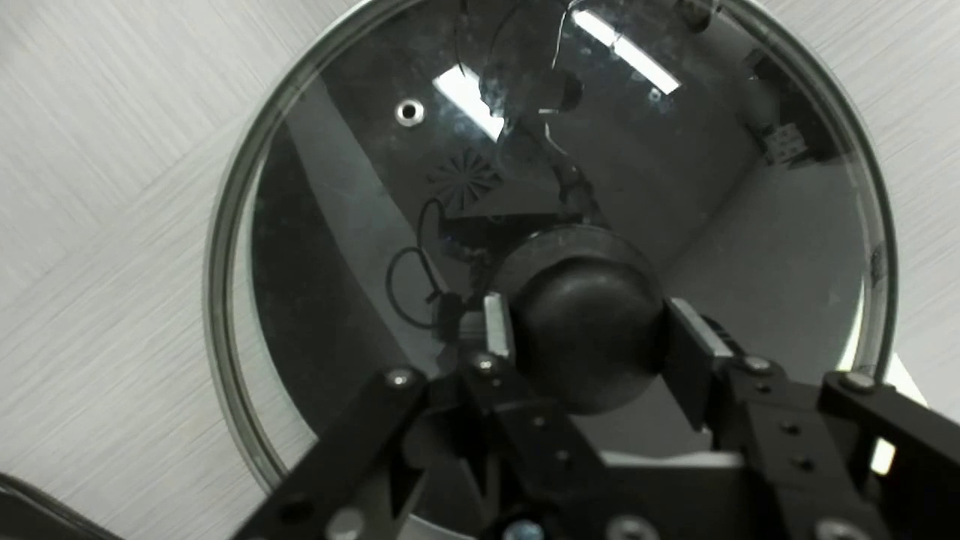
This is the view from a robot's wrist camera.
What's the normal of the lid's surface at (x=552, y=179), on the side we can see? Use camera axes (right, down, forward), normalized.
[0.03, 0.10, -0.99]

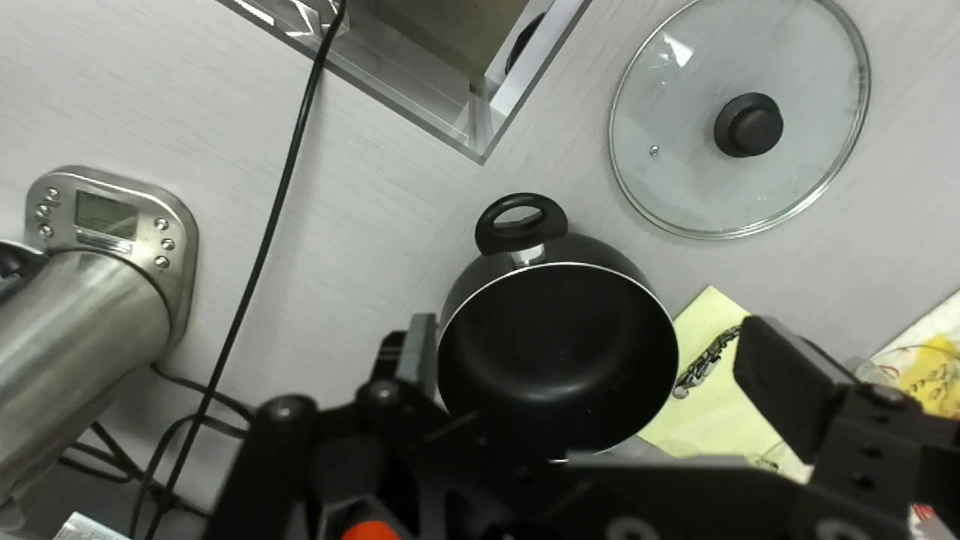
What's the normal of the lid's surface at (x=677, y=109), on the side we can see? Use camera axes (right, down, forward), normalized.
[0.00, 0.45, -0.89]

